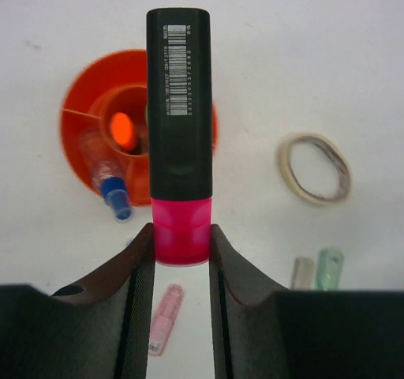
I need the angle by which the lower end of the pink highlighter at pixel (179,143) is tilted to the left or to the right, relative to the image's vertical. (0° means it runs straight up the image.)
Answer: 1 degree right
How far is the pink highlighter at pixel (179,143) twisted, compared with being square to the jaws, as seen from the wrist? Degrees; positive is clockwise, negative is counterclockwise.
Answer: -1
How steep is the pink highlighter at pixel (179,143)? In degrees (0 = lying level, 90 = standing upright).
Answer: 15 degrees
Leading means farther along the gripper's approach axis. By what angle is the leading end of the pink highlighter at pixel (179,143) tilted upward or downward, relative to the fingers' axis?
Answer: 56 degrees up
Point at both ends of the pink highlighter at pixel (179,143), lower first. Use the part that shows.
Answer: (181,264) and (178,8)
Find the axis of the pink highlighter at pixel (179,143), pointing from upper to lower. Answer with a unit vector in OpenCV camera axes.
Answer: (0.00, 0.97, 0.24)
